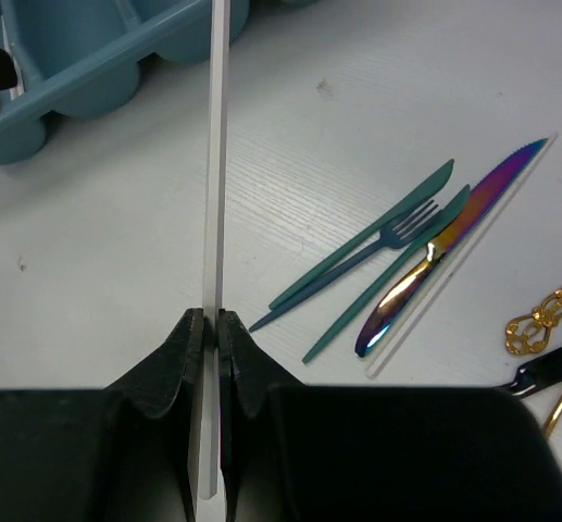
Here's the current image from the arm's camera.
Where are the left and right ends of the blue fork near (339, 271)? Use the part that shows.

(249, 330) and (438, 205)

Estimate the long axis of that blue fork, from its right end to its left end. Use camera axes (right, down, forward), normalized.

x=-0.83, y=0.56, z=0.01

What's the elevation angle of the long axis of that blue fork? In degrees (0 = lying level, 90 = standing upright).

0°

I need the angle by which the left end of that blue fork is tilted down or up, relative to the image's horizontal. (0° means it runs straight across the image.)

down by 33°

